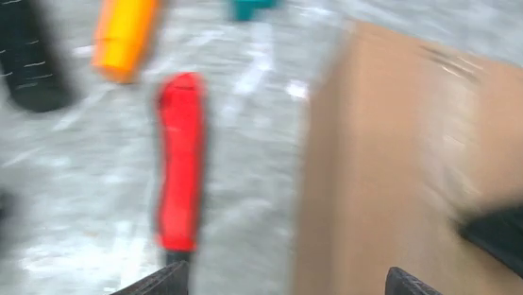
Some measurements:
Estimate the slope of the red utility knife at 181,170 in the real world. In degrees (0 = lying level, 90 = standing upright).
2°
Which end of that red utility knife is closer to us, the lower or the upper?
Lower
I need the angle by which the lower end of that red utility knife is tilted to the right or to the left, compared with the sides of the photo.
Left by 1°
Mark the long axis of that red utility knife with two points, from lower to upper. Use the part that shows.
180,264 and 182,71
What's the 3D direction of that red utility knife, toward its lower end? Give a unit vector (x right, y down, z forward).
x=0.01, y=0.93, z=-0.36
